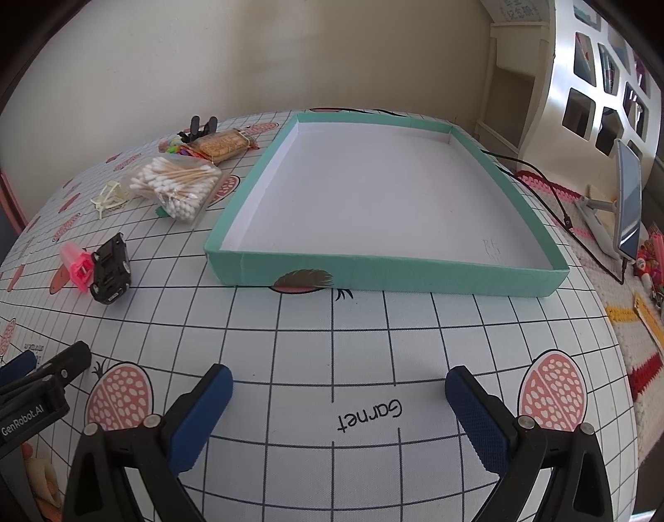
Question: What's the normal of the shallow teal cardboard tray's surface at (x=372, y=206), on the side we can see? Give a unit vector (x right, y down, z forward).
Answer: x=-0.01, y=-0.68, z=-0.74

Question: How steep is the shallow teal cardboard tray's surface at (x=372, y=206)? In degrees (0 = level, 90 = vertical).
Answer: 1 degree

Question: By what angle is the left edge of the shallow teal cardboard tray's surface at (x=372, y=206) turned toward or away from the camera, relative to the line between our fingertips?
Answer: 0 degrees

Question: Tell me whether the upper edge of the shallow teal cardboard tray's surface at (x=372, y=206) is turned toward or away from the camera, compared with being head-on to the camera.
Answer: Away

